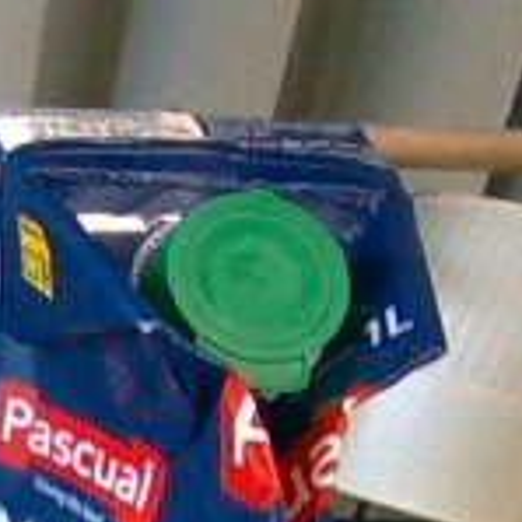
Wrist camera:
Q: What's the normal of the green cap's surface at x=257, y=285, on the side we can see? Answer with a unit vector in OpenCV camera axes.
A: x=0.36, y=-0.58, z=-0.73
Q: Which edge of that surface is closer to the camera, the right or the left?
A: Left
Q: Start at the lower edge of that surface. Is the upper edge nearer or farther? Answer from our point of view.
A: Farther
